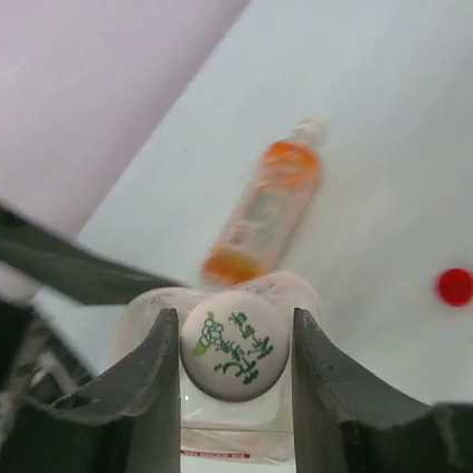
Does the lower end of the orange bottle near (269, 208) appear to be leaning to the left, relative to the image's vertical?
Yes.

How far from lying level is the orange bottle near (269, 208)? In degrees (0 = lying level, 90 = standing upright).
0°.

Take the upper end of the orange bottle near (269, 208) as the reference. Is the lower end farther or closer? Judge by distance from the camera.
Closer.

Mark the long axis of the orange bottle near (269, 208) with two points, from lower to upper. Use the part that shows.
(226, 290) and (316, 122)

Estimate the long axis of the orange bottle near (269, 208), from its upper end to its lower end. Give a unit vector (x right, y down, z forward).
[-0.46, 0.85, -0.26]

